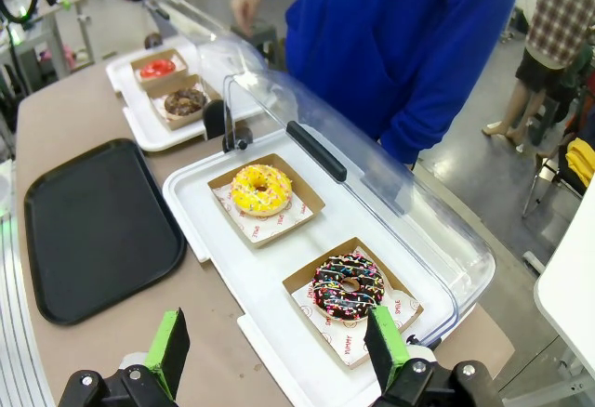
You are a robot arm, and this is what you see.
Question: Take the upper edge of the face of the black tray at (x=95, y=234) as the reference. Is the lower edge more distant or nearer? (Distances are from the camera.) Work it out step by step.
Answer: Normal (right, down, forward): (0.05, -0.63, -0.78)
Result: nearer

